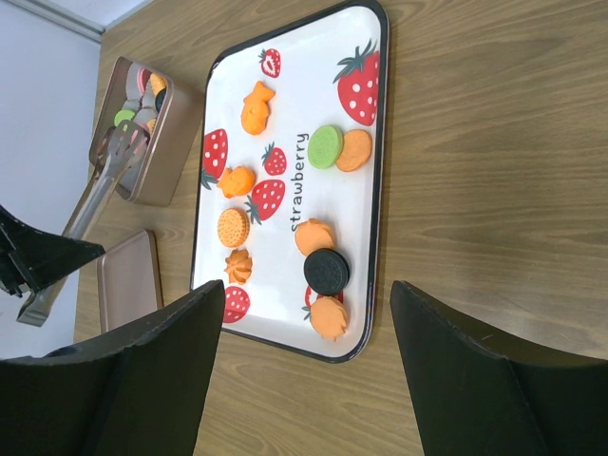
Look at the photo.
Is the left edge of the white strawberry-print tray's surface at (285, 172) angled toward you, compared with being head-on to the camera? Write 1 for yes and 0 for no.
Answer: 0
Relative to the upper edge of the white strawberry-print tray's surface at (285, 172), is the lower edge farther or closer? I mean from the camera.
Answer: closer
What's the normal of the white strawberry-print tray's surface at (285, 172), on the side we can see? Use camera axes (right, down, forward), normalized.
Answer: x=-0.62, y=-0.07, z=-0.78
